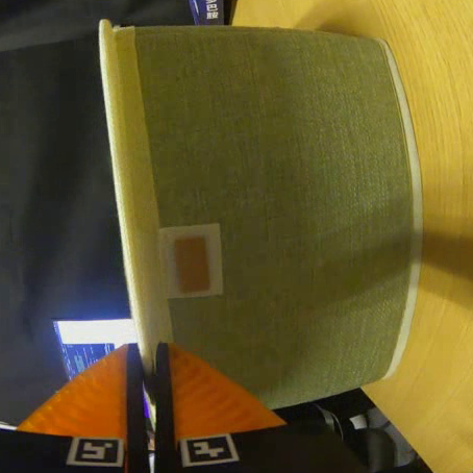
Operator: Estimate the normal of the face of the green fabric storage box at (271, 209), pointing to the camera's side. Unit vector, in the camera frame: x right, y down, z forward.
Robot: x=0.28, y=0.18, z=-0.94
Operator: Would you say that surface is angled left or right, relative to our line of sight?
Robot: right
